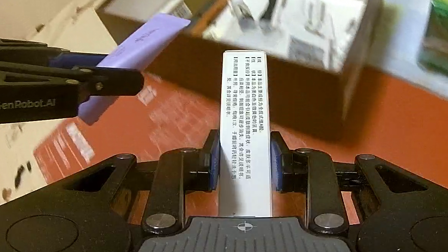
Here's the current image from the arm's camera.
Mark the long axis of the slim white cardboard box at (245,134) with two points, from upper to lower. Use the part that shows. (245,50) and (246,217)
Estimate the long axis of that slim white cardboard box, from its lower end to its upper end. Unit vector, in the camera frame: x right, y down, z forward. x=0.03, y=-0.92, z=0.39
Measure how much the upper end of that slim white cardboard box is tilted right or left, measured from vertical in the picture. 0°
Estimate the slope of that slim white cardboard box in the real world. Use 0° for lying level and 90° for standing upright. 7°
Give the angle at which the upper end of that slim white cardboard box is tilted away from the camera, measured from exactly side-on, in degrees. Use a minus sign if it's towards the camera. 24
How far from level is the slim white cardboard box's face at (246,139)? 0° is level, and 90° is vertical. 13°
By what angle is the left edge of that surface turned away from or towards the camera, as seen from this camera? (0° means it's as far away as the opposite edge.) away from the camera by 2°
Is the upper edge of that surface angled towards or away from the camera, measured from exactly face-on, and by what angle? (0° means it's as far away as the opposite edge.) away from the camera by 20°
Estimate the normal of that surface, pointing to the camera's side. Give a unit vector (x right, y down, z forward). x=-0.09, y=-0.39, z=-0.91
